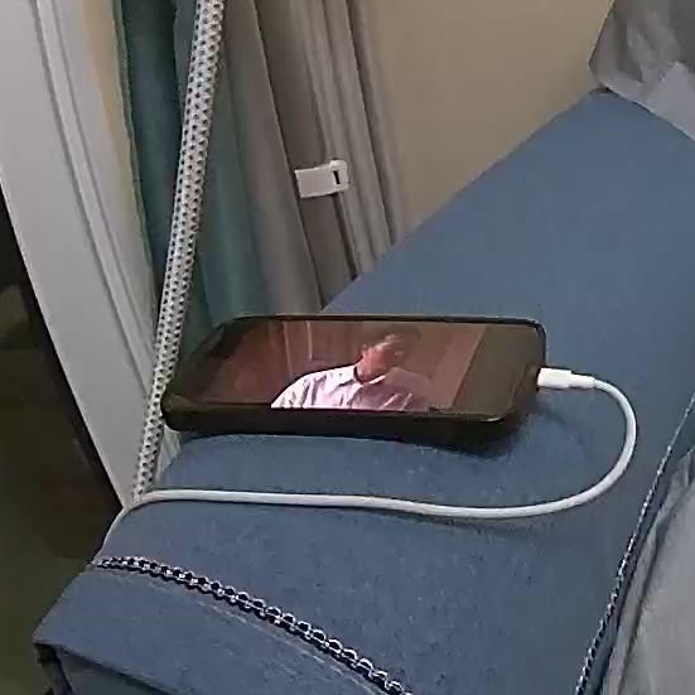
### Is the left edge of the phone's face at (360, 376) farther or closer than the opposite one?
Farther

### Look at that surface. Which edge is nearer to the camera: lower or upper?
Lower

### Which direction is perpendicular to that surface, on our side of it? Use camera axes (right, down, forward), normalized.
x=-0.17, y=-0.85, z=-0.50

